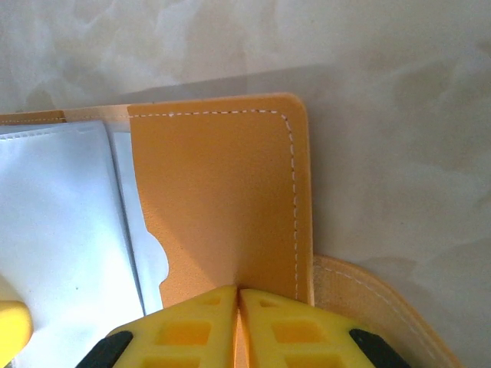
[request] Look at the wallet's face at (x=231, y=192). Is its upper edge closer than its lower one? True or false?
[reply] True.
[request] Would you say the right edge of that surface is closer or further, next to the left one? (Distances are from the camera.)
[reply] Closer.
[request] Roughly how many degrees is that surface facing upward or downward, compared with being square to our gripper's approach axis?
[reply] Upward by 7 degrees.
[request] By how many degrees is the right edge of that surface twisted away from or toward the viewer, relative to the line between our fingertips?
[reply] Toward the viewer by 31 degrees.
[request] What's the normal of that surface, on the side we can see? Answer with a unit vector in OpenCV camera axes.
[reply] x=-0.52, y=0.27, z=-0.81
